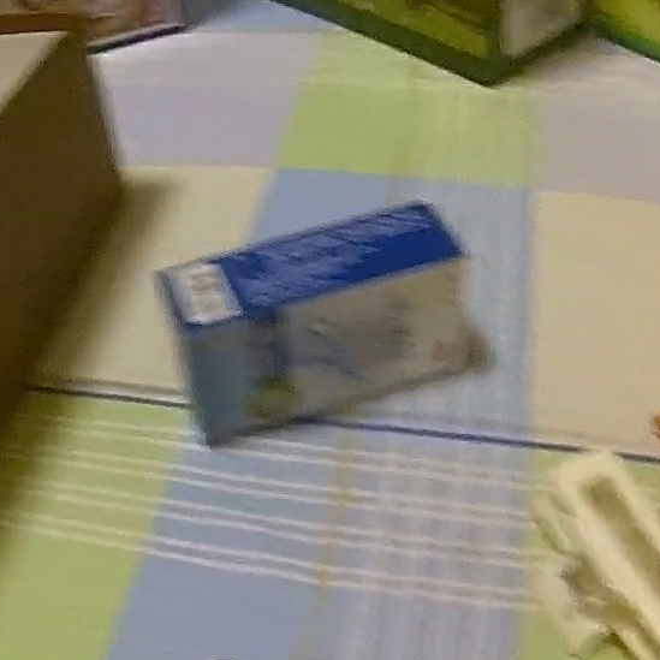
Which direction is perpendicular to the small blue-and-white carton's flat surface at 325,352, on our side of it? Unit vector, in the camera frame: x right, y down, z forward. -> (0.36, 0.64, -0.69)
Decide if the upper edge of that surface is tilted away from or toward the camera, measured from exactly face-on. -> Toward.
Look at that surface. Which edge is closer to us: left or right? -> Left.
